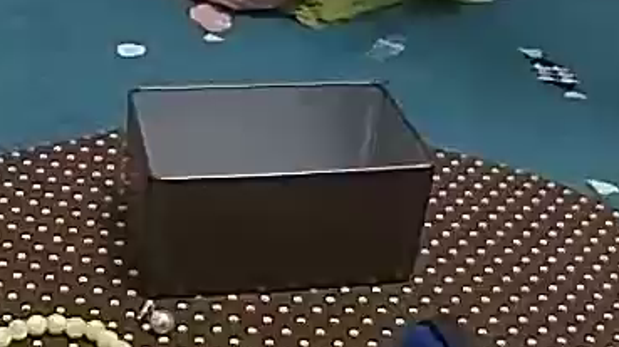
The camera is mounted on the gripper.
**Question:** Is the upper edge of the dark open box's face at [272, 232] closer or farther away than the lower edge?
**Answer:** closer

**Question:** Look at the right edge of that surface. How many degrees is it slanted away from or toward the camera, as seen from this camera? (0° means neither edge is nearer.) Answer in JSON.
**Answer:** {"direction": "away", "degrees": 16}

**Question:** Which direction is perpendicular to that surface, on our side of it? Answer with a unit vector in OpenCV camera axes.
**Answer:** [0.26, 0.50, -0.82]

